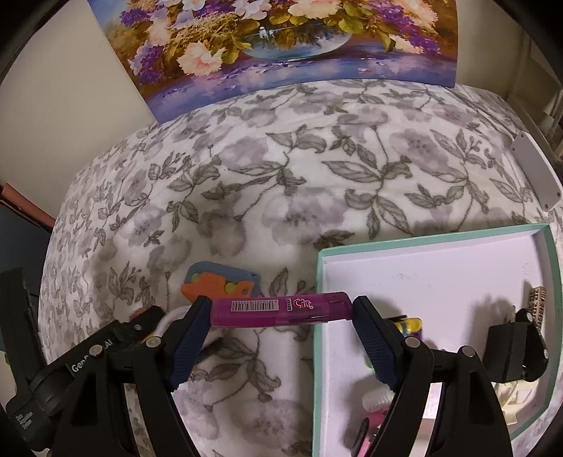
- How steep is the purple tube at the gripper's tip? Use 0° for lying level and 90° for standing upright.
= 17°.
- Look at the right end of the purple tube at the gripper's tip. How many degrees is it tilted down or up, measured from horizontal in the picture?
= 5° up.
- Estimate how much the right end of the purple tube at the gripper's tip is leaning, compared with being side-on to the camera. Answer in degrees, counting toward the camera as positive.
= -3
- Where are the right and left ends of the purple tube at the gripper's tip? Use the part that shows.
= (351,303) and (210,315)
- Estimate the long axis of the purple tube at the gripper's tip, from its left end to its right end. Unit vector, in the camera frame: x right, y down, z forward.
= [0.99, -0.06, 0.08]
